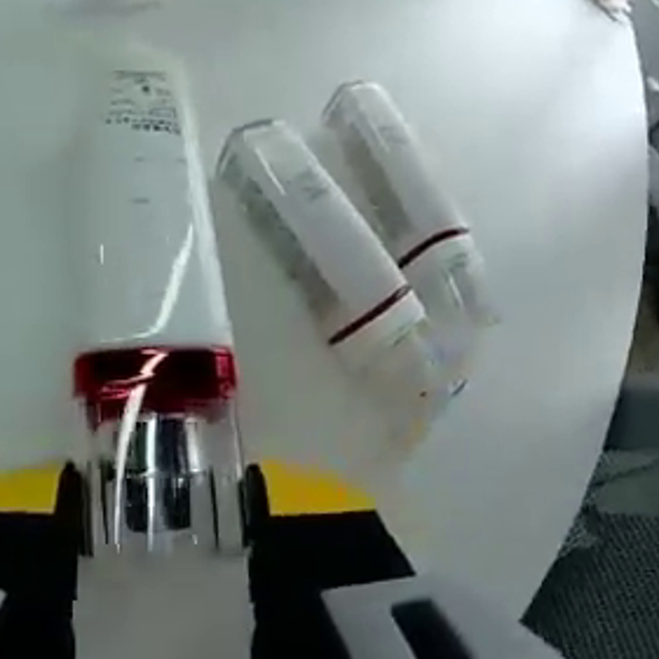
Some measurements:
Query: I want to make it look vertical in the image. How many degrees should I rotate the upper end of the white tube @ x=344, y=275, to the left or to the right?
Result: Turn it 34 degrees to the right.
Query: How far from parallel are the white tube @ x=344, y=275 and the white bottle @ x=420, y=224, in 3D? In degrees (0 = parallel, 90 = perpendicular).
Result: 12 degrees.
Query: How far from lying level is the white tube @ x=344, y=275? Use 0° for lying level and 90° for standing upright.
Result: 2 degrees.
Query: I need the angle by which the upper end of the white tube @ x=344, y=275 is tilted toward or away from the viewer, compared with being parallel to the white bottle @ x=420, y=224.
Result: 8 degrees toward the viewer.
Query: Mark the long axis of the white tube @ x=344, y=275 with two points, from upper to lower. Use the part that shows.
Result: x=237, y=128 and x=439, y=427
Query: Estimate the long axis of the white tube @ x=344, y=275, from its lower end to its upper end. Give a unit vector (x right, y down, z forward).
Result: x=-0.55, y=-0.83, z=-0.02
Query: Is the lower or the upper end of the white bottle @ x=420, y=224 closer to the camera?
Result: The lower end.
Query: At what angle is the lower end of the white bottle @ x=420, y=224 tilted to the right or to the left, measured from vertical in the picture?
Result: 28 degrees to the right.
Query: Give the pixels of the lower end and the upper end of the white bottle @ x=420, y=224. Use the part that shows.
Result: x=485, y=368 and x=339, y=88
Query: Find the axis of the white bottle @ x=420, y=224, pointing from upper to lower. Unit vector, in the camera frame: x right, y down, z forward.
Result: x=0.40, y=0.91, z=-0.10
